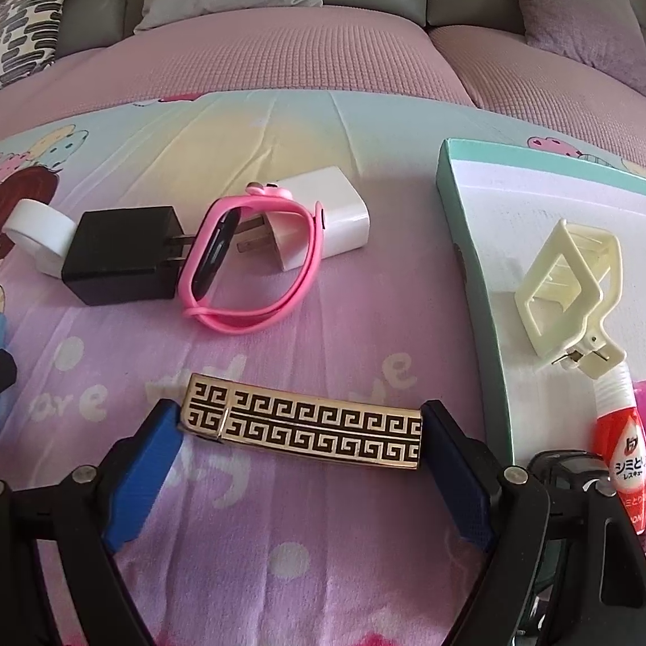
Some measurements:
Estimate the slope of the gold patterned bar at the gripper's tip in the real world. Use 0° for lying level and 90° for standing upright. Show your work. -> Ends: right (421, 443); left (183, 400)
Axis, left to right (right, down, forward): [0.99, 0.16, -0.03]
Up: [-0.01, -0.48, -0.88]
Result: 3 deg
